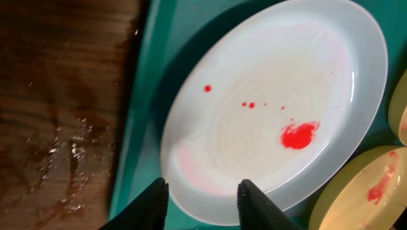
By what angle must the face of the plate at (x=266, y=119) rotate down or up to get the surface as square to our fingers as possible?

Turn it up by 4°.

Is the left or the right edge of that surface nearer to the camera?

Left.

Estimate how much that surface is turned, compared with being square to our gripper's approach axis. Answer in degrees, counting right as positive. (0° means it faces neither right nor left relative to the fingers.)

19

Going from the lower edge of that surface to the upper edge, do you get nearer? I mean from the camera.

Yes.

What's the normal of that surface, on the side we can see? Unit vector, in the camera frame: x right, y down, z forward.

(0.33, 0.47, -0.82)

